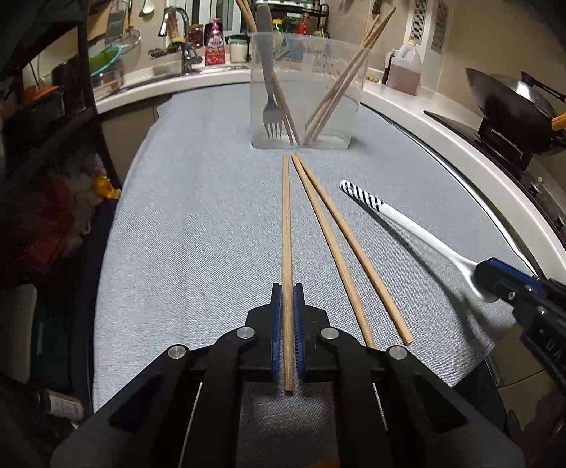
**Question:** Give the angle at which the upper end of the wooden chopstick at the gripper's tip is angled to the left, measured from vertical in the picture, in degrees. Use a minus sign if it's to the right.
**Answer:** 1

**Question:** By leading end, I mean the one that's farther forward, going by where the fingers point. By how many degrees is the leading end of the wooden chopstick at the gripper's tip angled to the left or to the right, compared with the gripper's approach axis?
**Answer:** 1° to the left.

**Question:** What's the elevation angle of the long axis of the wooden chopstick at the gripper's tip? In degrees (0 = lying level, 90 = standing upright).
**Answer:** 1°.

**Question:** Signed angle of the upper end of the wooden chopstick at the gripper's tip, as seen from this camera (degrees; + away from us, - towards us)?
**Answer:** 45

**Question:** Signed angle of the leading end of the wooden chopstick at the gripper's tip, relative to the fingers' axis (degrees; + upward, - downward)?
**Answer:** 32

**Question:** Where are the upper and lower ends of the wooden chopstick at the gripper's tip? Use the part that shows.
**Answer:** (286, 154) and (288, 392)

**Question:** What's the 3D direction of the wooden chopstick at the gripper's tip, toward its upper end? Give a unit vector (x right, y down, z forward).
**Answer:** x=0.00, y=-0.73, z=0.68

